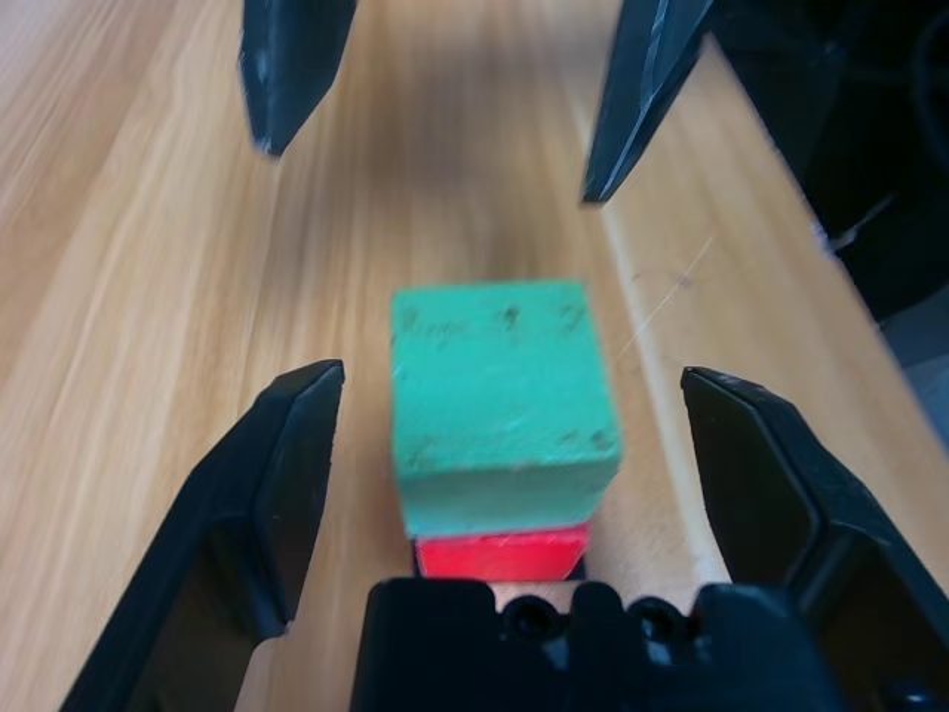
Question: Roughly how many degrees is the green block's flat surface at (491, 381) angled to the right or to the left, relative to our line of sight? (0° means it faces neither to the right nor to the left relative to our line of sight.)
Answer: 0 deg

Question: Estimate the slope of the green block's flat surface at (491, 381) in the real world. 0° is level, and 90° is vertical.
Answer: 4 deg

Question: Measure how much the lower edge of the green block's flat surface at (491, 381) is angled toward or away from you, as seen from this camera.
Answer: 30 deg toward me

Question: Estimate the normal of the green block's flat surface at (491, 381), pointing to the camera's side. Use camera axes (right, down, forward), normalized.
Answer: (-0.02, -0.54, -0.84)

